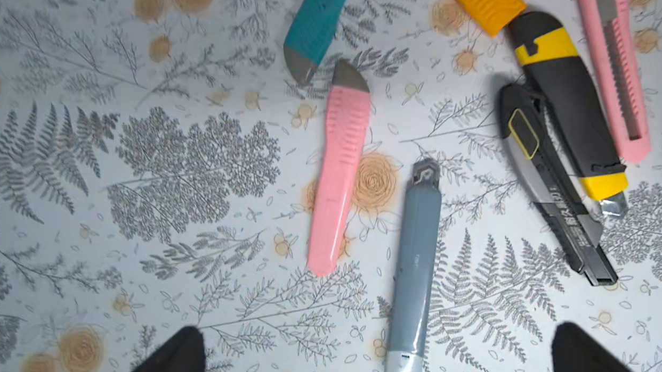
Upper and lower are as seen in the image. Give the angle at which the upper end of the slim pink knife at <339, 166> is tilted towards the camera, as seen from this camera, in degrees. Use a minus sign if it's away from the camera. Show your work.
Ends: upper <355, 62>; lower <321, 276>
Axis, lower to upper (right, down, forward): x=0.16, y=-0.98, z=-0.14
Result: 6
